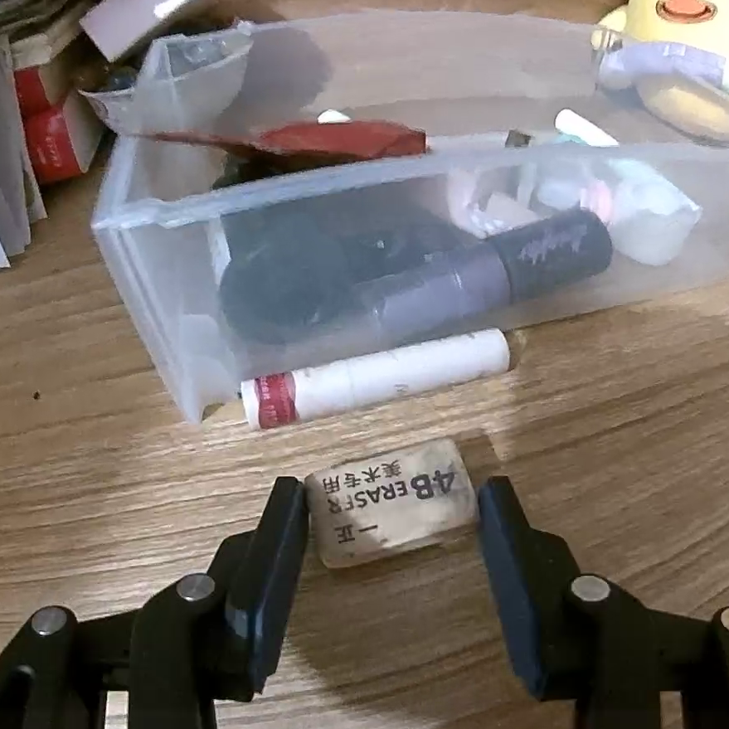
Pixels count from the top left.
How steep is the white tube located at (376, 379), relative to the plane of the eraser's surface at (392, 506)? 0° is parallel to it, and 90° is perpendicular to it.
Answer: 0°
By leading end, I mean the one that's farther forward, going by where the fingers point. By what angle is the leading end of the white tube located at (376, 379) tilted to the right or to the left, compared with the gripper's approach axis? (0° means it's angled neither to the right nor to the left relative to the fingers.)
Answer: To the right by 75°
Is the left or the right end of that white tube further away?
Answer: The right end
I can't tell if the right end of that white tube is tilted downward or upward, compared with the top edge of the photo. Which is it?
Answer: Upward
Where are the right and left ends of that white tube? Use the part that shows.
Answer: (508, 346) and (245, 411)
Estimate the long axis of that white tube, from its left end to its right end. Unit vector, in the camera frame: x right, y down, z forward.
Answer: x=0.96, y=-0.23, z=0.16
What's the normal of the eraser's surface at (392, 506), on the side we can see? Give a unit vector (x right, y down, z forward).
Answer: x=-0.02, y=-0.59, z=-0.80
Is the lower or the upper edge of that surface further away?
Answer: The upper edge
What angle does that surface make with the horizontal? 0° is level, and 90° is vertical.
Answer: 2°
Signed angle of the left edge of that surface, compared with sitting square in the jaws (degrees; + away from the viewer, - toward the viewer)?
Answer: -1
